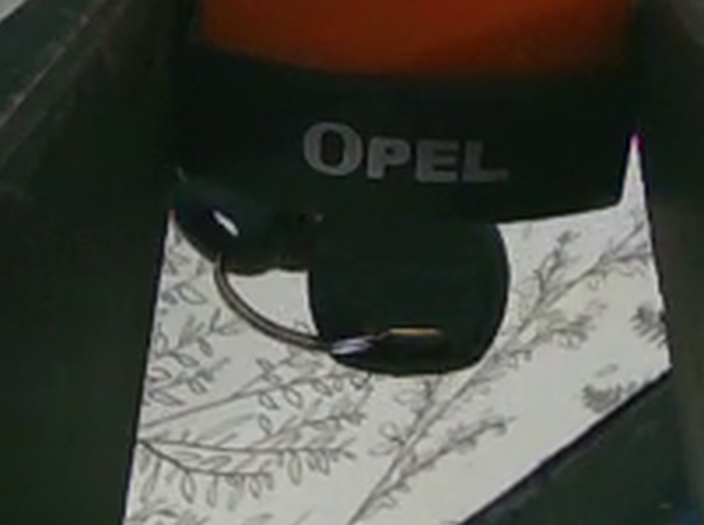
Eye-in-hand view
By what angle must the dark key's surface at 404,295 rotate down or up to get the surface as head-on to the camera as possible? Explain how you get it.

Normal (right, down, forward): [-0.01, 0.68, -0.73]
Result: Turn it 44° up.

